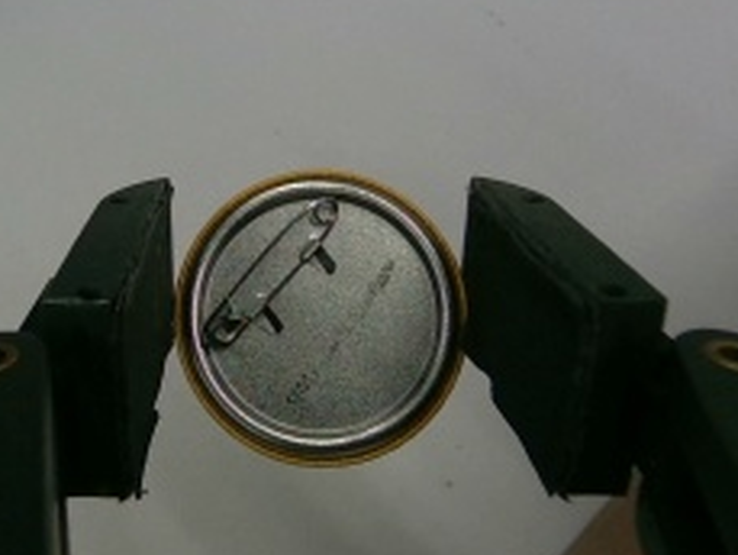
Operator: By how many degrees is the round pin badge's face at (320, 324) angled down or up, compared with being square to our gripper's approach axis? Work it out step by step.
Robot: Normal (right, down, forward): x=0.13, y=-0.25, z=-0.96
Fingers: x=-0.15, y=-0.43, z=0.89
Result: Up by 40 degrees
